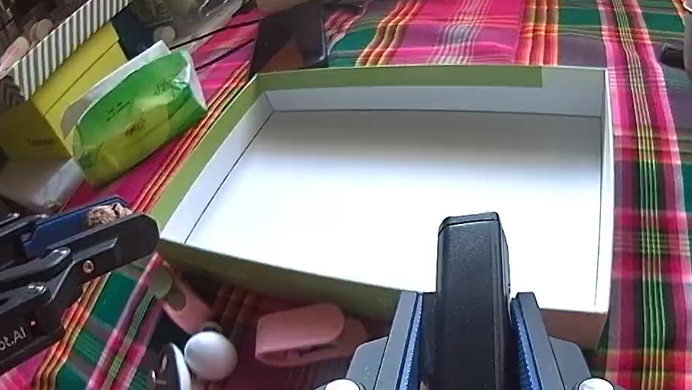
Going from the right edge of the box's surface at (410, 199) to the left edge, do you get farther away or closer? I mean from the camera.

Farther away

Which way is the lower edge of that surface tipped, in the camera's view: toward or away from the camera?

Toward

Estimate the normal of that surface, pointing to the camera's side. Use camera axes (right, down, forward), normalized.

(-0.33, -0.64, -0.69)

